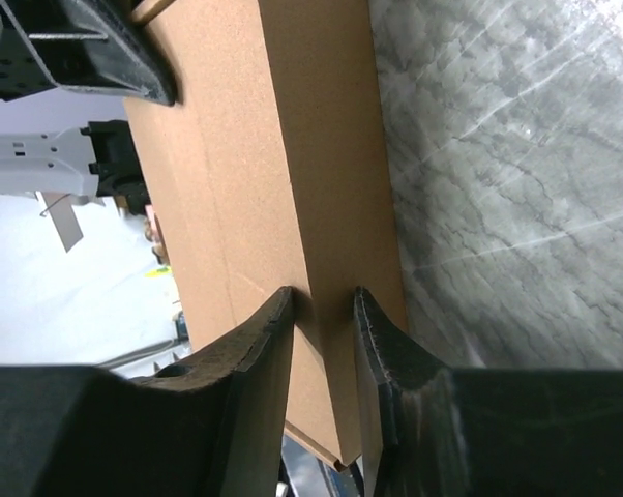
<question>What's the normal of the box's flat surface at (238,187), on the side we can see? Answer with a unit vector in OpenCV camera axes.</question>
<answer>[-0.78, 0.30, -0.55]</answer>
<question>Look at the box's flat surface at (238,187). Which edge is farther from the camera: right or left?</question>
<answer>The left edge</answer>
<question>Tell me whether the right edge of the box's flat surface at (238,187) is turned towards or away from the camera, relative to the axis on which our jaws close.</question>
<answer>Towards the camera</answer>
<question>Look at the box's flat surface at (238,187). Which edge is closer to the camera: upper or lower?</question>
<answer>The upper edge</answer>
